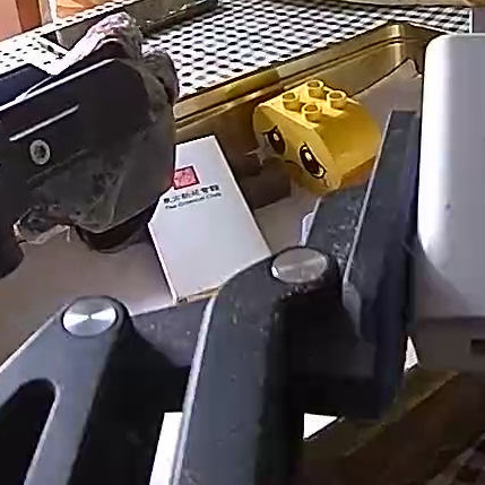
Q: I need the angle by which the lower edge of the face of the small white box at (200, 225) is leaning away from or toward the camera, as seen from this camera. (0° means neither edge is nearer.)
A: toward the camera by 40°
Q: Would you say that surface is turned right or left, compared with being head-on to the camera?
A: left
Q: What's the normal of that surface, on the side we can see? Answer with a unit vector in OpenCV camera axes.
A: (-0.09, -0.62, -0.78)
